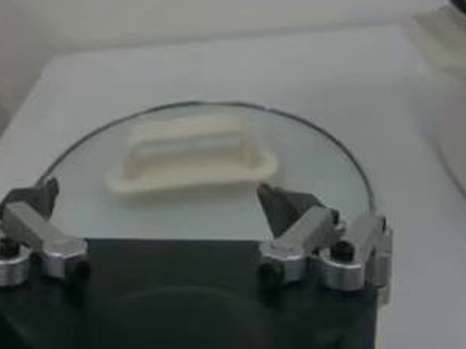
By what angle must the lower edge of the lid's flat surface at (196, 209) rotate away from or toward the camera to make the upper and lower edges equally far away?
Turn it away from the camera by 45°.

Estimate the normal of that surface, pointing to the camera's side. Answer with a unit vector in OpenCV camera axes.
(-0.05, -0.75, -0.66)

